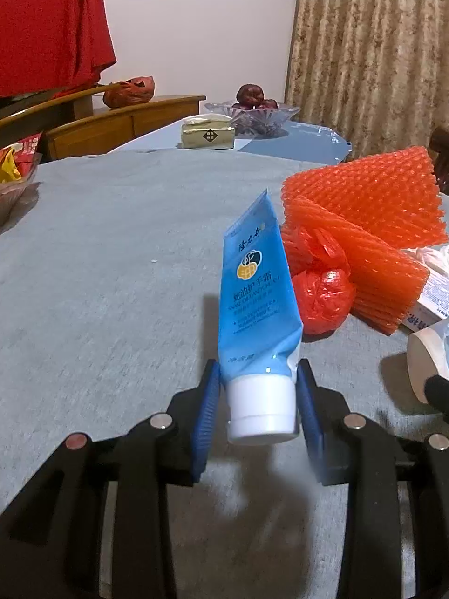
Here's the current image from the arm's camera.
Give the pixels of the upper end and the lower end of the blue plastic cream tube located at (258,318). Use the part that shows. (254,191) and (262,444)
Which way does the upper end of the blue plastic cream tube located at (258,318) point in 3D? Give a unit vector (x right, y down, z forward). x=0.04, y=-0.80, z=0.59
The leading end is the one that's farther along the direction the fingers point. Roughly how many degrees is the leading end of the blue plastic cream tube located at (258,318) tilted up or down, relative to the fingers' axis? Up by 38°
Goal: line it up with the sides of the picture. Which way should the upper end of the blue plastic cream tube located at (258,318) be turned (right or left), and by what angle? Turn it right by 2°
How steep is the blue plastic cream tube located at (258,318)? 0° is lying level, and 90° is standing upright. 9°
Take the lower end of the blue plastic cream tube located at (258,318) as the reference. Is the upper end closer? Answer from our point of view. No
